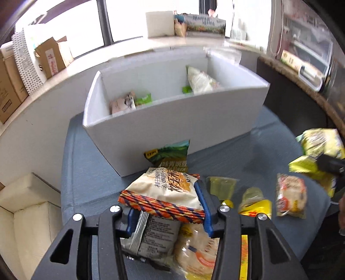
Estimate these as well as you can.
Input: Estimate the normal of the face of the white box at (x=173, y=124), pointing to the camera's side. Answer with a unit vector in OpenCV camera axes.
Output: [0.36, 0.71, -0.61]
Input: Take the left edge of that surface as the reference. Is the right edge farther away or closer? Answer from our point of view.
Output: Farther away
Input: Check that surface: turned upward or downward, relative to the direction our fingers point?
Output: Downward
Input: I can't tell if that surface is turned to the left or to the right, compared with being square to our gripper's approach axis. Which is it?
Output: To the right
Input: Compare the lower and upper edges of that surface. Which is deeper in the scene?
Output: The lower edge
